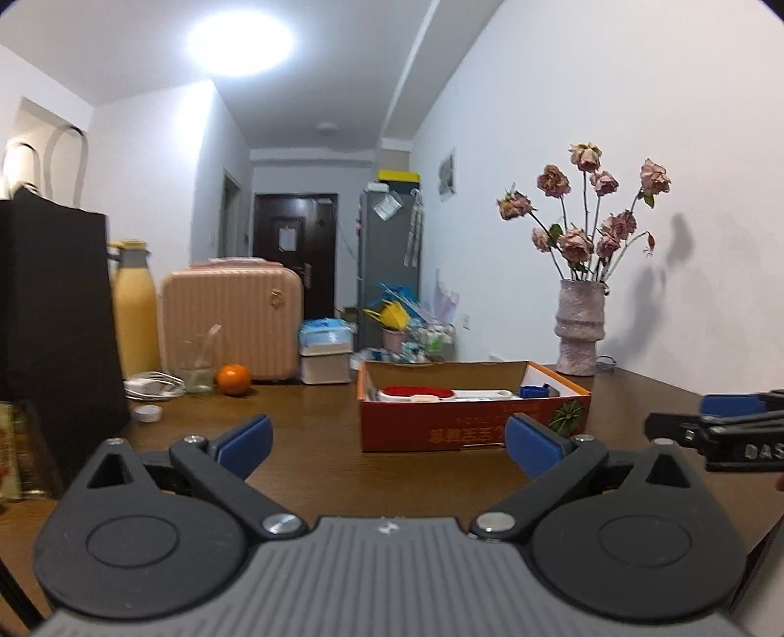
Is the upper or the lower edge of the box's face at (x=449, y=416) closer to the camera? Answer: Upper.
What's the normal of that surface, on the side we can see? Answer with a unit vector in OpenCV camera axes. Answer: (0.06, 0.14, -0.99)
